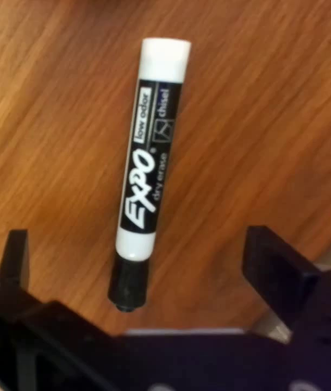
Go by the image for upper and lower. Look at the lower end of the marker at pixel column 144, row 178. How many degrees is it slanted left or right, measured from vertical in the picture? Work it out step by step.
Ends: lower column 127, row 311; upper column 163, row 38
Result: 8° left.

